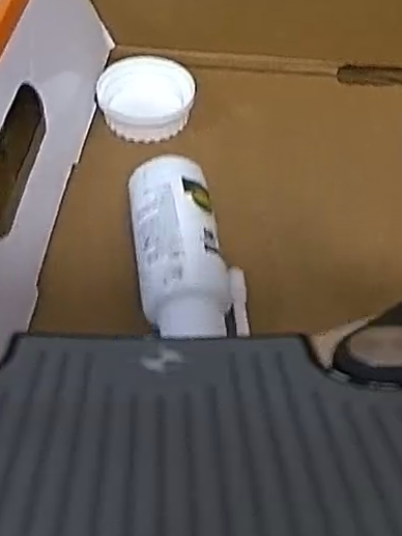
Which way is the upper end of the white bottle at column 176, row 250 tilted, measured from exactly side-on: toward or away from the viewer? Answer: Away
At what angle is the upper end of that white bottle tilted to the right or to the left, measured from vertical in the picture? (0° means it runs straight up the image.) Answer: 11 deg left
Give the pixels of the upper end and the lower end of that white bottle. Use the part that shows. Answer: column 158, row 158 and column 195, row 342
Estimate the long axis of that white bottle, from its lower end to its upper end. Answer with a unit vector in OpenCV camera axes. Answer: x=-0.18, y=-0.82, z=0.54
